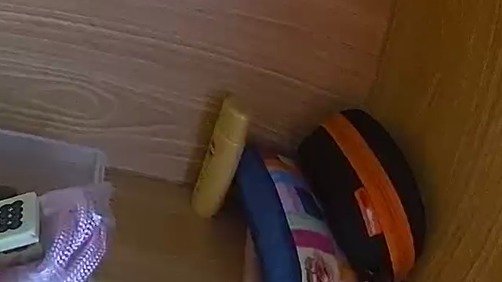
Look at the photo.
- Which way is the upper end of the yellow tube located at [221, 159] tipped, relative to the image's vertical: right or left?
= Right.
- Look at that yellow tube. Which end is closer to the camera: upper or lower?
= The upper end.
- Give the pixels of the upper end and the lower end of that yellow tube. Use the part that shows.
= [238, 99] and [202, 218]
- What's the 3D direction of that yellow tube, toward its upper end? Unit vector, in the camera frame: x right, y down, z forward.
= (0.31, -0.88, -0.35)
